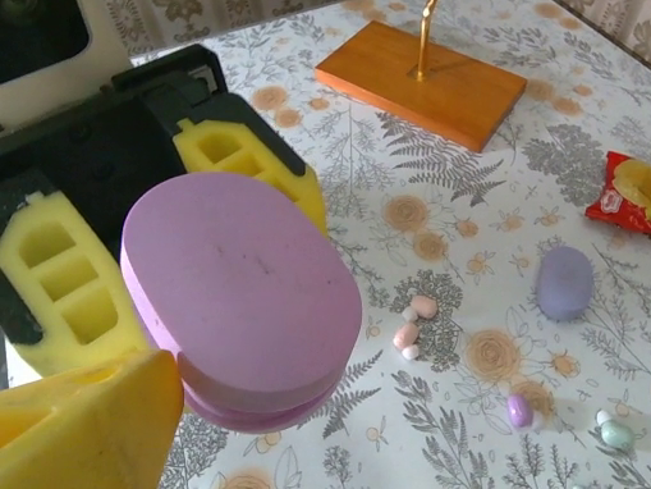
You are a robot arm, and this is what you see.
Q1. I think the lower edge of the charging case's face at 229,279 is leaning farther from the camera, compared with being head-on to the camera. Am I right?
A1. No

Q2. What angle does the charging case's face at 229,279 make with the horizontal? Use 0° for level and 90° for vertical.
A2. 17°

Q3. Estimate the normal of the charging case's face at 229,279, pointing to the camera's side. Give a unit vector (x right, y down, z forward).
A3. x=0.19, y=-0.62, z=-0.76

